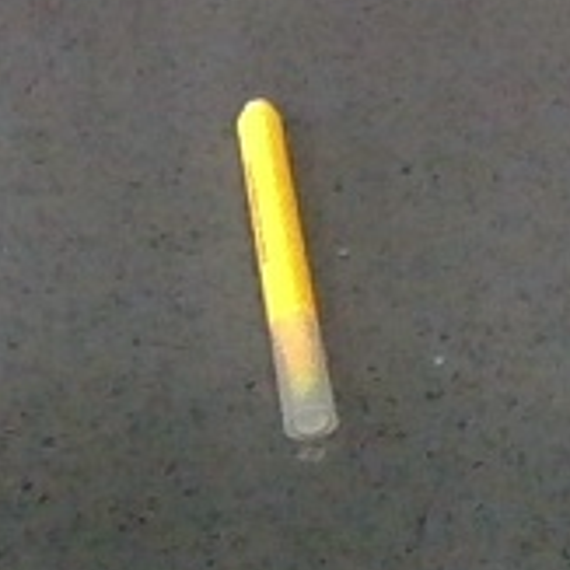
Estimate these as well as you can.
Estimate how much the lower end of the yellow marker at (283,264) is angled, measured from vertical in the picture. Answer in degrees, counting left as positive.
-9
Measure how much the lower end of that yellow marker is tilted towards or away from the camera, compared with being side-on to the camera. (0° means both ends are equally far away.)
39 deg towards
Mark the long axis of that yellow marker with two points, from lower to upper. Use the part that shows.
(312,440) and (255,99)
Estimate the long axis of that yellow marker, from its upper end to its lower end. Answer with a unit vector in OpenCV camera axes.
x=0.14, y=0.78, z=-0.61
